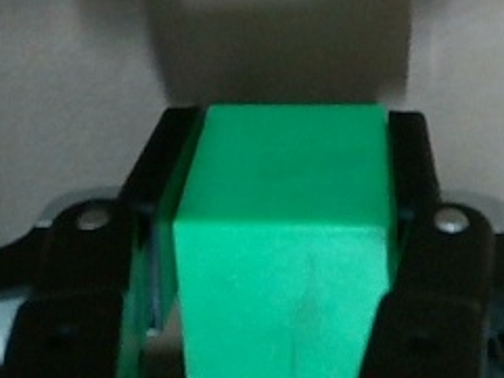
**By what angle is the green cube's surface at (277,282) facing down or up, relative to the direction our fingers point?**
Down by 5 degrees

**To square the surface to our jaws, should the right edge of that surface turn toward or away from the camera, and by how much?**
0 degrees

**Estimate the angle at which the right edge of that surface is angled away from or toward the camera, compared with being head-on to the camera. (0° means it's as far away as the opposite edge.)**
Toward the camera by 5 degrees

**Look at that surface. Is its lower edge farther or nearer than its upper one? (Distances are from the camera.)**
Farther

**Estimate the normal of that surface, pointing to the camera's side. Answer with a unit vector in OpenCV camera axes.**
(-0.10, 0.51, -0.85)

